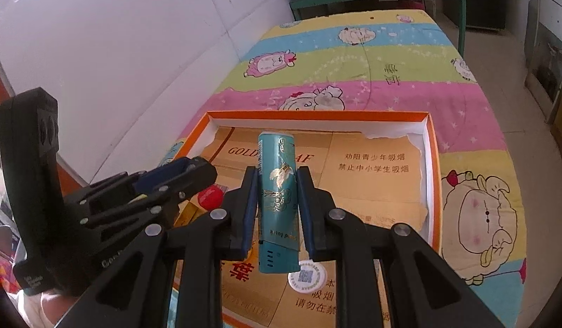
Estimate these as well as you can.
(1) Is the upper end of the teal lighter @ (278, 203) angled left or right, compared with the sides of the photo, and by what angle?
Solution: 2° left
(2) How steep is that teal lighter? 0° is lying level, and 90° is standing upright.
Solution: 20°
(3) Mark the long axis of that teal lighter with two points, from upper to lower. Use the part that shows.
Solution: (276, 131) and (280, 273)
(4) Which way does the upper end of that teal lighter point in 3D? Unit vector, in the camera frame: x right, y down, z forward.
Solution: [-0.03, -0.96, 0.28]
